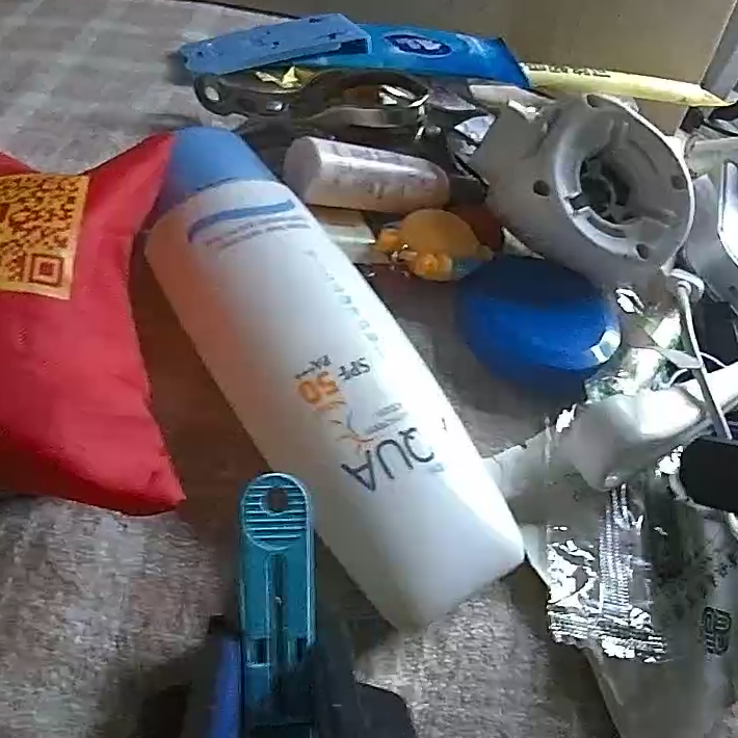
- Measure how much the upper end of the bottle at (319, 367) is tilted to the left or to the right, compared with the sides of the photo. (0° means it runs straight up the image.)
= 34° left
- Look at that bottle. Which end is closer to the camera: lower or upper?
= lower
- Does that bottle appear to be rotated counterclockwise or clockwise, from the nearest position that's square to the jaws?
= CCW
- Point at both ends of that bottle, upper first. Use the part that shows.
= (163, 143) and (466, 598)
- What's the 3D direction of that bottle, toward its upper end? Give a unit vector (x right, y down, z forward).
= x=-0.54, y=-0.79, z=0.30
